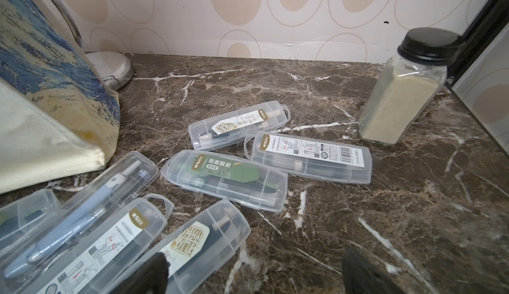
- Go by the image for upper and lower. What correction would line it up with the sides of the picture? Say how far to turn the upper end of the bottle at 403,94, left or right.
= Turn it 32 degrees left.
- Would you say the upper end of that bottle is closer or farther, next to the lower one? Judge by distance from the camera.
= Closer.
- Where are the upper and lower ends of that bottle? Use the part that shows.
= 444,29 and 372,143
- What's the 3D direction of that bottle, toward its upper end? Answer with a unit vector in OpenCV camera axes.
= (-0.03, -0.69, -0.72)
